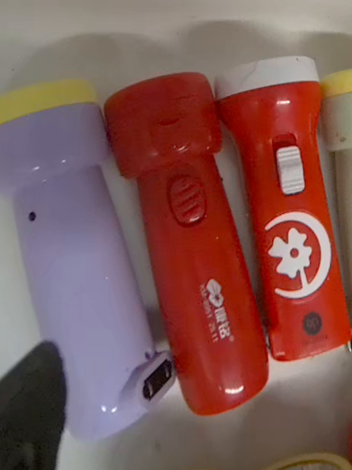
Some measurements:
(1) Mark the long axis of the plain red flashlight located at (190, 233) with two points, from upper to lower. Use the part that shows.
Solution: (155, 77) and (230, 410)
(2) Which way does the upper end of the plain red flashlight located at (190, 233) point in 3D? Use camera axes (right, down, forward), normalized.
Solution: (-0.26, -0.96, -0.05)
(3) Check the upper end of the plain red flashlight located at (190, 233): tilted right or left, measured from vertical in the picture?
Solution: left
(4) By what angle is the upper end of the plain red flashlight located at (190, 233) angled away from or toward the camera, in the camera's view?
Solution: toward the camera by 3 degrees
